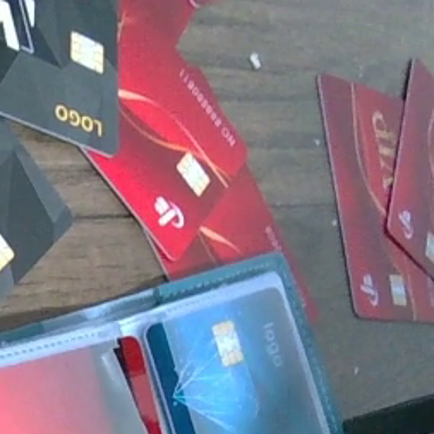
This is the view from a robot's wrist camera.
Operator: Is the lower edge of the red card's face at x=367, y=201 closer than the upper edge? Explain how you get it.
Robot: Normal (right, down, forward): x=0.77, y=-0.33, z=-0.55
Result: Yes.
